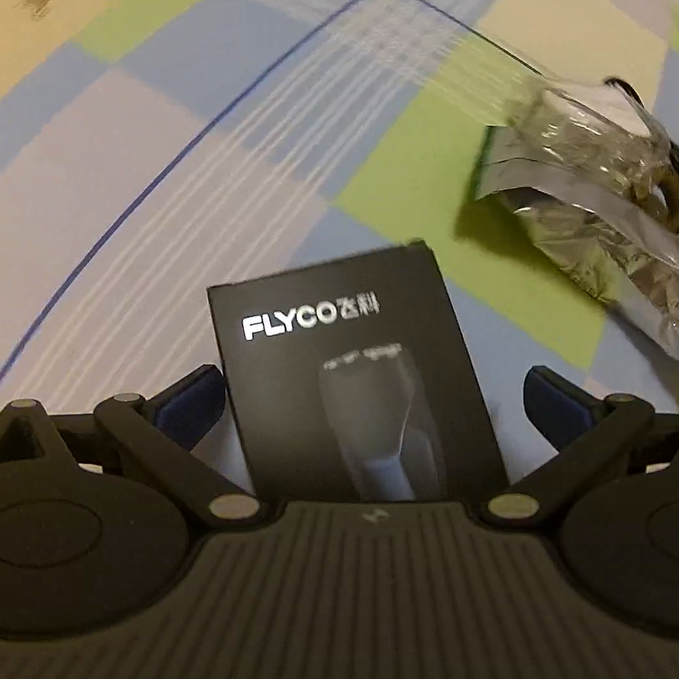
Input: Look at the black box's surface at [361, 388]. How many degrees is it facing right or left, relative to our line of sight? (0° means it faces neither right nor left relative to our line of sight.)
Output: Left by 3 degrees
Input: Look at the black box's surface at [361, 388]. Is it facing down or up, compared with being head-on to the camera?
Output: Up
